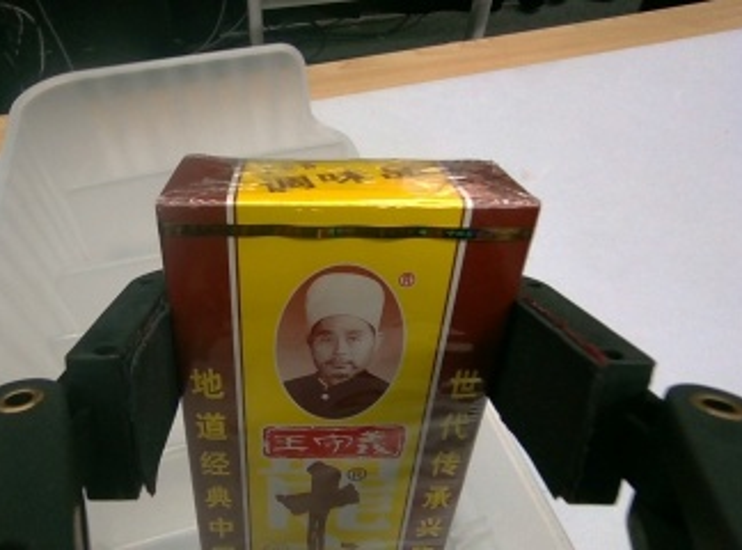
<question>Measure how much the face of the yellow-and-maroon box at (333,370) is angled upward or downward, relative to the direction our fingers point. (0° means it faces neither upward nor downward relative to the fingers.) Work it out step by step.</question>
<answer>Normal (right, down, forward): [0.16, 0.42, -0.89]
Fingers: [-0.16, -0.30, 0.94]
Result: Down by 7 degrees</answer>
